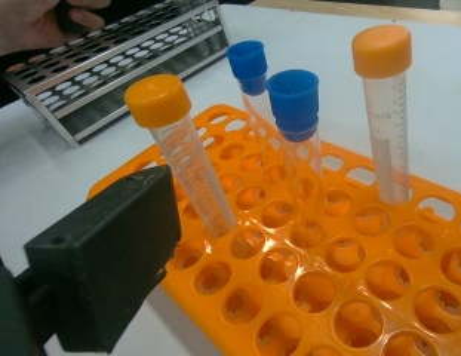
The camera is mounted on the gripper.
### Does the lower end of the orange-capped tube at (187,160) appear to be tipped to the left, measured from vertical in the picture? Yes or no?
No.

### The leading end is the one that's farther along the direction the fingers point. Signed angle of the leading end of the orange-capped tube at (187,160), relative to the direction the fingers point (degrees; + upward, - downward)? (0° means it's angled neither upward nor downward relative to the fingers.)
-60

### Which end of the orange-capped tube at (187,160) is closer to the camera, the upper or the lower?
The upper end.

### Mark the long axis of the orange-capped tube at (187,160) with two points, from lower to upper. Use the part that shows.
(225,233) and (146,78)

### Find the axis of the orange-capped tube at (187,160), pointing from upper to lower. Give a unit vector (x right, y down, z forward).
[0.26, 0.68, 0.69]

